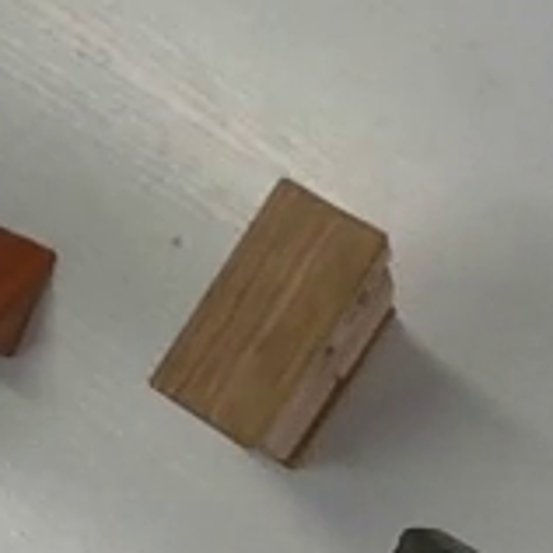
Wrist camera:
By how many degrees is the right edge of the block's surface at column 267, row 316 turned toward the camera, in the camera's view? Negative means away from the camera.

7

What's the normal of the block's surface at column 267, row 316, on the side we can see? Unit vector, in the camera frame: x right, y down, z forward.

x=-0.11, y=-0.13, z=-0.99

